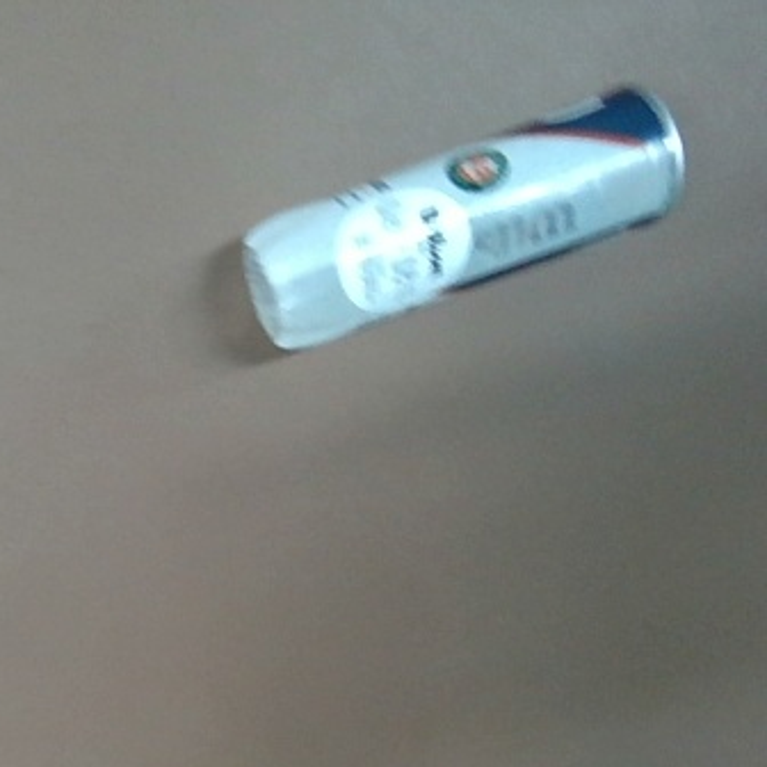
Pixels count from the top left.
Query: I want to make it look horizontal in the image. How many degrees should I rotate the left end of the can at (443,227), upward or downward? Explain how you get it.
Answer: Ends: left (253,298); right (680,138)
Result: Turn it up by 20°
